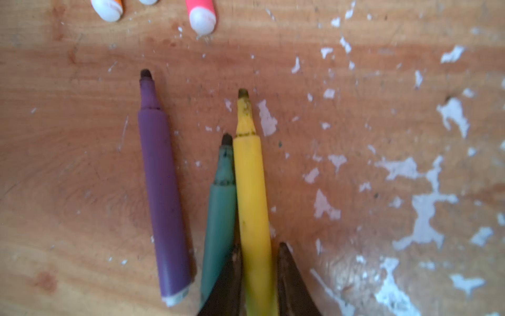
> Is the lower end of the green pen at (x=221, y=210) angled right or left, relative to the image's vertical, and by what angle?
7 deg left
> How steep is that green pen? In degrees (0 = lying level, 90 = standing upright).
2 deg
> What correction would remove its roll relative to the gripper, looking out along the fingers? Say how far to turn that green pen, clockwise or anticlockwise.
turn it 8 deg anticlockwise
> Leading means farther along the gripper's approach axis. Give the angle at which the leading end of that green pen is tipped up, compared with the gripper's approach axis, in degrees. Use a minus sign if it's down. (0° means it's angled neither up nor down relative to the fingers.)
59
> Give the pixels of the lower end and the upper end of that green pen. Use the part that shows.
(x=209, y=309) and (x=229, y=134)
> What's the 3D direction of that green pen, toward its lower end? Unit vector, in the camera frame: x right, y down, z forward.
x=-0.11, y=0.99, z=-0.05
